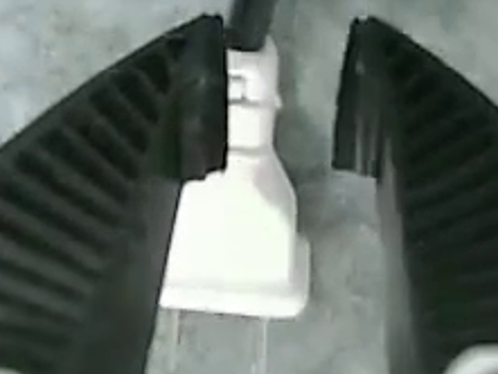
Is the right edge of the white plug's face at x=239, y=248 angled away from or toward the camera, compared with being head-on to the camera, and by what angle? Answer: Away from the camera by 4 degrees.
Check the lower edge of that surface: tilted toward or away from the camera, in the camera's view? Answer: Away from the camera.
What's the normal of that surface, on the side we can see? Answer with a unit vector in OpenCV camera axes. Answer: (0.07, 0.49, -0.87)
